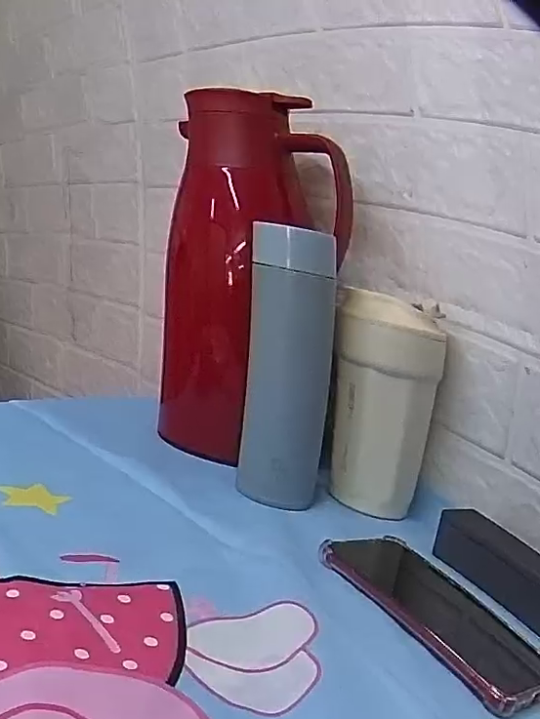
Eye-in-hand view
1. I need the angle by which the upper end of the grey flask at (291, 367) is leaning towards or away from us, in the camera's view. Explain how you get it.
Ends: upper (296, 226); lower (272, 508)
Axis, lower to upper (right, down, forward): x=0.14, y=-0.99, z=-0.08
Result: 5° towards.
